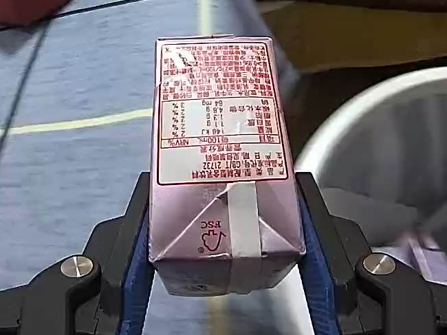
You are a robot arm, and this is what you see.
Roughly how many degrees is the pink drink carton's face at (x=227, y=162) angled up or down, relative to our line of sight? Up by 27 deg.
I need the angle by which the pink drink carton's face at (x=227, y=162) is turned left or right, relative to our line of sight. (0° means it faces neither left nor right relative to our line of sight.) Left by 2 deg.
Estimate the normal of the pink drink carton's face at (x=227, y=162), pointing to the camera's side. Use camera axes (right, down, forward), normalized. x=-0.04, y=-0.44, z=-0.90
